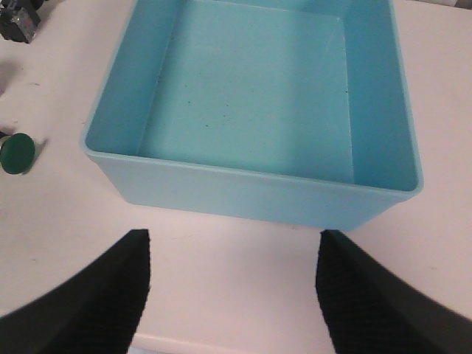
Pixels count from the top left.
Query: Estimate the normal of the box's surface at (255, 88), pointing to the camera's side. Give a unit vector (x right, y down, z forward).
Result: (0.06, -0.47, -0.88)
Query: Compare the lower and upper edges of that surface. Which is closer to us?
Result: lower
